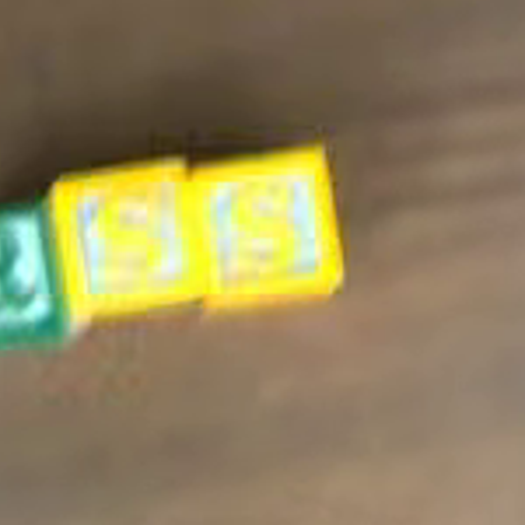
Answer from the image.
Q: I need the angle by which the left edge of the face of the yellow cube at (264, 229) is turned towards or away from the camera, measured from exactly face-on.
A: 0°.
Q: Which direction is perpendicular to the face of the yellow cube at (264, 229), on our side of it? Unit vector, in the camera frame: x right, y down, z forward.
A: (0.00, 0.02, -1.00)
